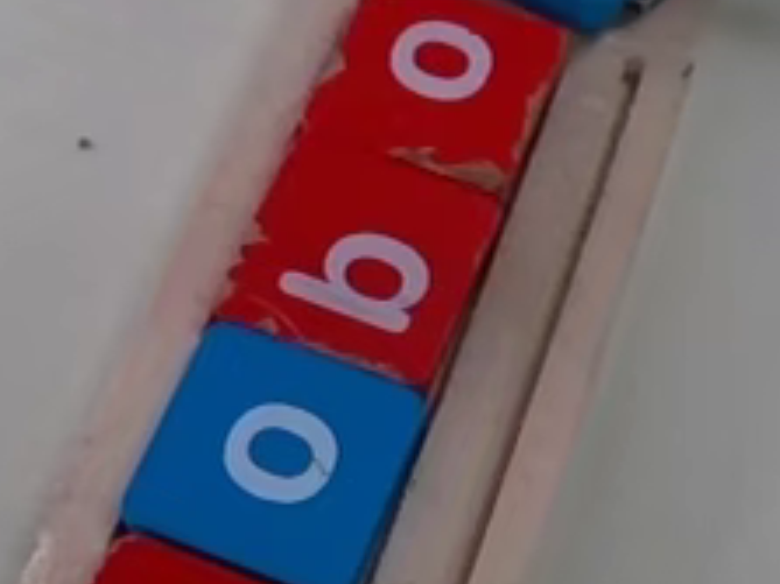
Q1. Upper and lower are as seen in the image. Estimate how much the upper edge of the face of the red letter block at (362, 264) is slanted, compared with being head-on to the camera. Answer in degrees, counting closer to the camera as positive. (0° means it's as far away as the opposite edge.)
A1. -31

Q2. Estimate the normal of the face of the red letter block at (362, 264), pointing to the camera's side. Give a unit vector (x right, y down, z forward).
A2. x=0.07, y=-0.49, z=-0.87

